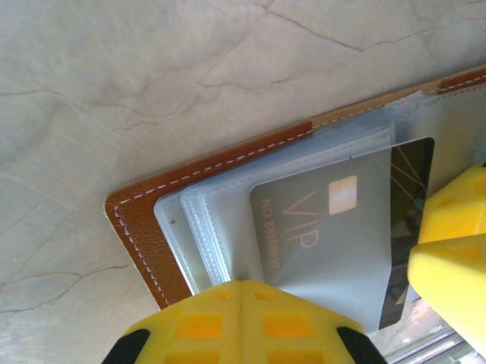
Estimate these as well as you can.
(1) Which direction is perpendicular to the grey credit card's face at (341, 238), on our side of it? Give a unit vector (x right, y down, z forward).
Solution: x=0.33, y=0.42, z=-0.85
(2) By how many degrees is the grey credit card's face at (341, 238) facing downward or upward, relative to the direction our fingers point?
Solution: 1° down.
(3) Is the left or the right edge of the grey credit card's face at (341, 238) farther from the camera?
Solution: Right.
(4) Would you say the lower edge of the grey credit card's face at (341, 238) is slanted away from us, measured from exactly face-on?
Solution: Yes.
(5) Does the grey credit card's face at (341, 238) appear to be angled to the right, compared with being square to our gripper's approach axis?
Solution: Yes.
